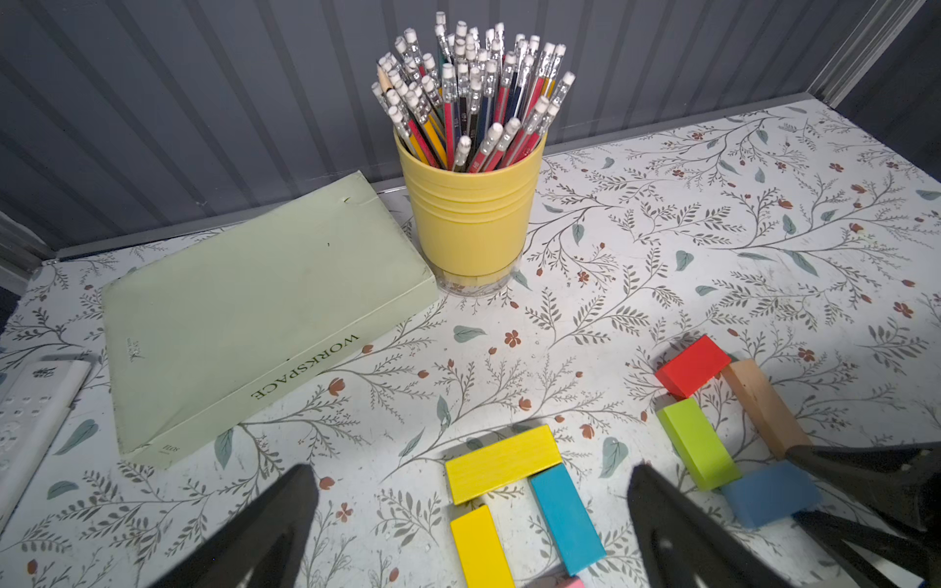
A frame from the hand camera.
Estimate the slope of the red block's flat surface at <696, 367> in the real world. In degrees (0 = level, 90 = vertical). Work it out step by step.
Normal (right, down, forward): x=-0.02, y=-0.52, z=-0.86
Up: x=-0.02, y=-0.53, z=-0.85
Result: 1 degree

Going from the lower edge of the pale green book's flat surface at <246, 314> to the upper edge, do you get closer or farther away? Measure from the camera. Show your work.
Normal (right, down, forward): x=0.00, y=-0.51, z=-0.86
Result: farther away

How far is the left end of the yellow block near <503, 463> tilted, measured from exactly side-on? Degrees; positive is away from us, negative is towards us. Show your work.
Ends: left <450, 486>; right <554, 440>
Axis, right to left (right, down, forward): x=-0.94, y=0.30, z=-0.17
Result: -6

